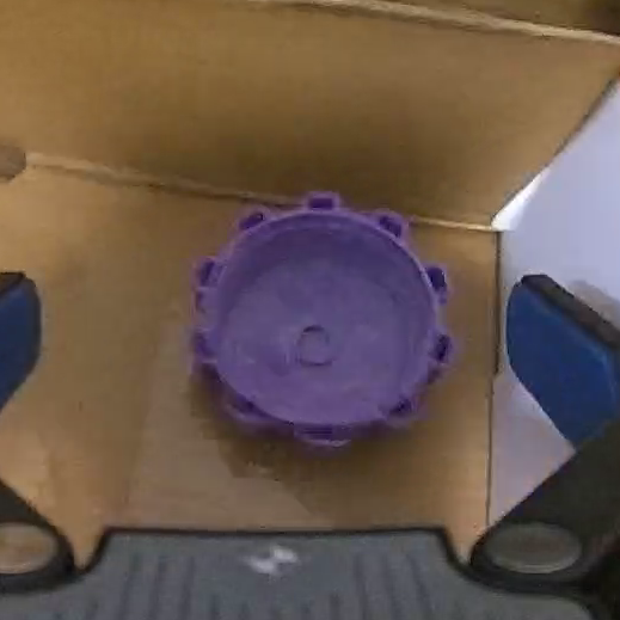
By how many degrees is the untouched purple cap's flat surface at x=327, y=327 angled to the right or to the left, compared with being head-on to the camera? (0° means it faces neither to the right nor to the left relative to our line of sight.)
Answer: 3 degrees to the right
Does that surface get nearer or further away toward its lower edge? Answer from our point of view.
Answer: nearer
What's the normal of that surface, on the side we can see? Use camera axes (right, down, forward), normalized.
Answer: [0.03, -0.42, -0.91]
